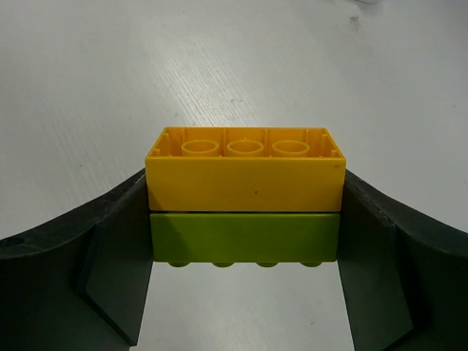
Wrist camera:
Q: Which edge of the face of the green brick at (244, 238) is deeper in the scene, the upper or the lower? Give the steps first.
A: Normal (right, down, forward): [-0.01, 0.50, -0.86]
Result: lower
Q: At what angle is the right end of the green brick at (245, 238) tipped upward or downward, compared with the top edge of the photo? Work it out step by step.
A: Ends: right (340, 238); left (149, 238)
Result: 0°
